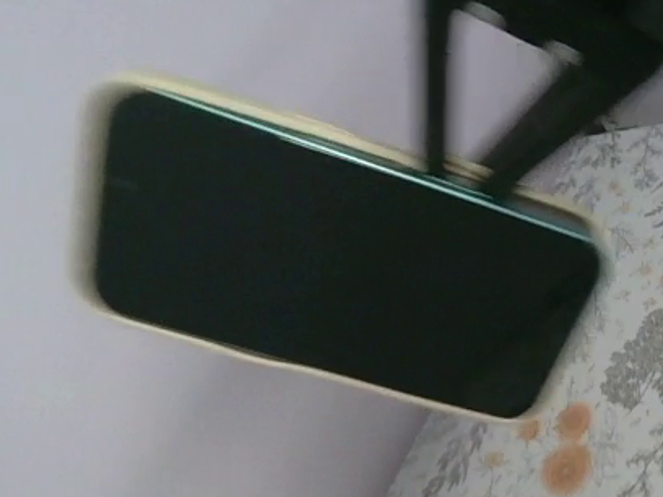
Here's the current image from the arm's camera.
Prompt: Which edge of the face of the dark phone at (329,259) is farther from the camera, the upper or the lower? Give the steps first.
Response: Normal (right, down, forward): x=-0.08, y=0.36, z=-0.93
Result: lower

